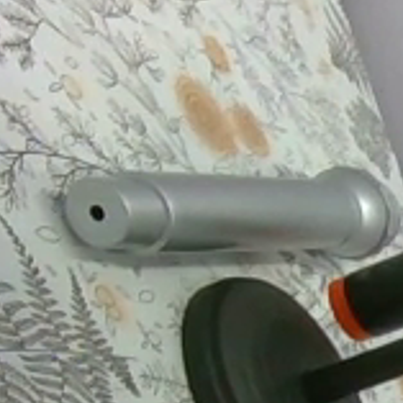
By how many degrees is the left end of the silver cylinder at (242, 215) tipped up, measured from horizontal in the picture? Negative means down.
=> -1
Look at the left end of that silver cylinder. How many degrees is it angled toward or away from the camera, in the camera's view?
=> toward the camera by 60 degrees
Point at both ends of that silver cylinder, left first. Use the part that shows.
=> (65, 218) and (399, 211)
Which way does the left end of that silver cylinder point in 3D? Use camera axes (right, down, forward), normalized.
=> x=-0.54, y=0.04, z=-0.84
